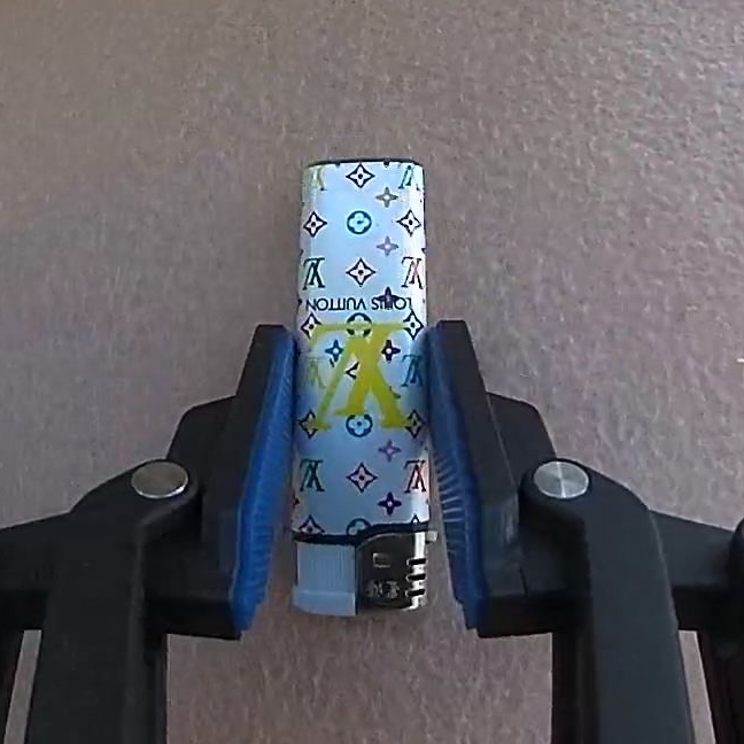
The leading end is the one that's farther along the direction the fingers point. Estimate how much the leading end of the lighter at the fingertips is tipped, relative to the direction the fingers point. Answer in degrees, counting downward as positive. -53
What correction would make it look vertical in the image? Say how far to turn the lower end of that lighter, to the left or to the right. Turn it left by 1°
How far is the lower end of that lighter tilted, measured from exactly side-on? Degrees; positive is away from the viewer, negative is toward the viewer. -5
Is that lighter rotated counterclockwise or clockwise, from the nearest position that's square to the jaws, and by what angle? CCW by 2°
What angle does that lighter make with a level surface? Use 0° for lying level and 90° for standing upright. 0°
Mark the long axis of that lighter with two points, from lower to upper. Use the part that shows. 367,616 and 356,159
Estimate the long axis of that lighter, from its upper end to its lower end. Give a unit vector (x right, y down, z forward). [0.03, 0.99, -0.10]
